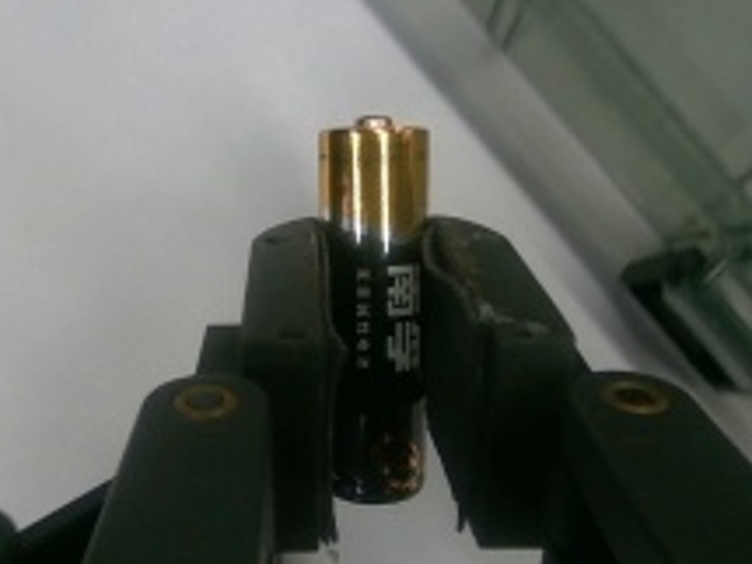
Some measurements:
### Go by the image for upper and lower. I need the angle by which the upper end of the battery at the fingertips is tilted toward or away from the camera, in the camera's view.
11 degrees toward the camera.

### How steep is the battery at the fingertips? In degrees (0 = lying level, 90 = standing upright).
8 degrees.

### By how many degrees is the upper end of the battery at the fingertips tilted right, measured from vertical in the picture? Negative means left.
-2

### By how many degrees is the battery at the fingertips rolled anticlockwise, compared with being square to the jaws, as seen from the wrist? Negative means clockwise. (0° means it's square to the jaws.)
3

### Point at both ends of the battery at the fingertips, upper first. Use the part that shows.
x=373, y=117 and x=383, y=503

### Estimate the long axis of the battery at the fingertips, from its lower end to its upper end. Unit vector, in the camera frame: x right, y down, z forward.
[-0.03, -0.99, -0.14]

